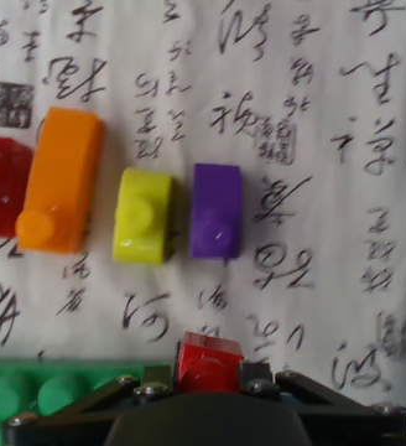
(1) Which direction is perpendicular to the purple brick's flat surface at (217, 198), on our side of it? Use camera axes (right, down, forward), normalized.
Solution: (-0.02, -0.54, -0.84)
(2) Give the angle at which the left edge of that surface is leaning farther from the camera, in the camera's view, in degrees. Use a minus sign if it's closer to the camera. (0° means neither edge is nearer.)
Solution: 0
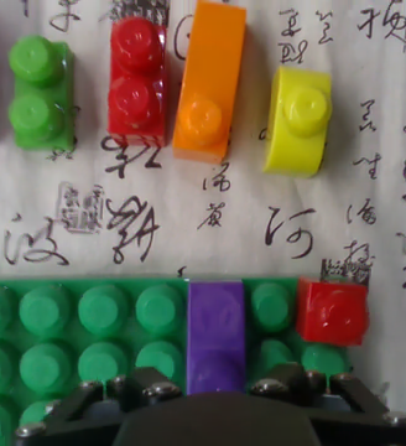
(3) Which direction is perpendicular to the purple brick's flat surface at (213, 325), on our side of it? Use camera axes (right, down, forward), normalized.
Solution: (-0.01, -0.37, -0.93)
